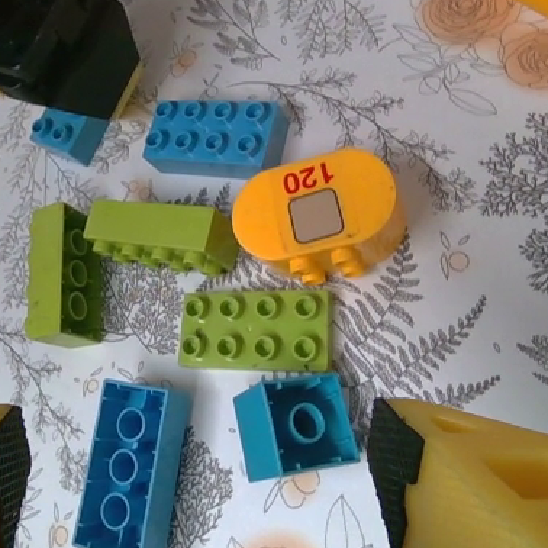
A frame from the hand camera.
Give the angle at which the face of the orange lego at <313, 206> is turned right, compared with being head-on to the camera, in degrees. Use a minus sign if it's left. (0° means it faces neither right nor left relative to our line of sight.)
-15
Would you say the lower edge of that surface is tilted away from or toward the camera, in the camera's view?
toward the camera
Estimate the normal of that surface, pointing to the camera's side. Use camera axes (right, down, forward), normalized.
x=-0.31, y=-0.24, z=-0.92
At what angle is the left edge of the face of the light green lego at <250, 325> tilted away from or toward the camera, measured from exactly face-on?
away from the camera by 20°
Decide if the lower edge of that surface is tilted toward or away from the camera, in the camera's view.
toward the camera
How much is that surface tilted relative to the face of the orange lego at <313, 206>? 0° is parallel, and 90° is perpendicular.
1°
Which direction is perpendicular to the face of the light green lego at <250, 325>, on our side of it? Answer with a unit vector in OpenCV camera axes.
x=-0.31, y=-0.26, z=-0.92
